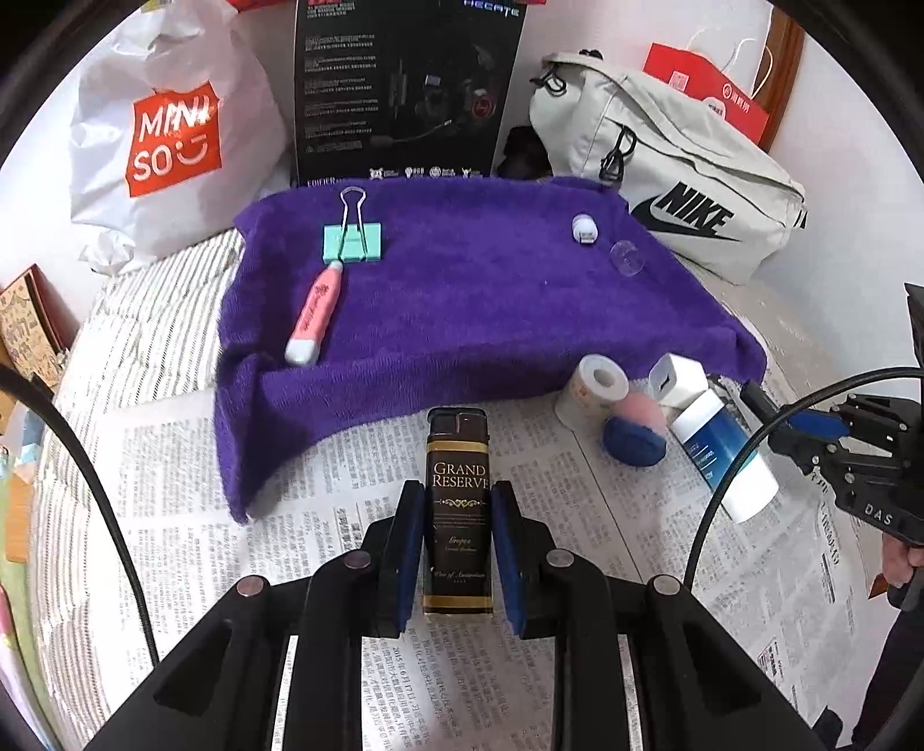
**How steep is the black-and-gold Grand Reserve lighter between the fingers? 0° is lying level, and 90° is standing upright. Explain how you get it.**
Ends: lower 459,614; upper 459,406
Axis, upper to lower (right, down, forward): x=0.01, y=0.83, z=-0.55
Up: x=0.14, y=-0.62, z=-0.77
Result: 5°

